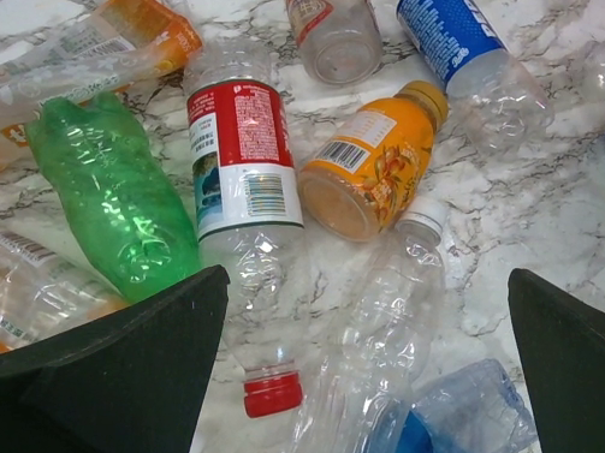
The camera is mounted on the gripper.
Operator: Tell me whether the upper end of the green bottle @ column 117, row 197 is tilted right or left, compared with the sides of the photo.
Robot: left
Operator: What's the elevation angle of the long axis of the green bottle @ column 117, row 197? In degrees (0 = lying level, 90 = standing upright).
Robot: 7 degrees
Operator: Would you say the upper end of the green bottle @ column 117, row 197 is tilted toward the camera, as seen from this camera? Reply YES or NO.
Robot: NO
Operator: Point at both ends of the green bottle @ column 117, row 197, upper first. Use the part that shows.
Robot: column 65, row 96 and column 164, row 288
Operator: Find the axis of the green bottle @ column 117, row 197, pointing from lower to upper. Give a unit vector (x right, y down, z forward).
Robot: (-0.46, -0.88, 0.10)
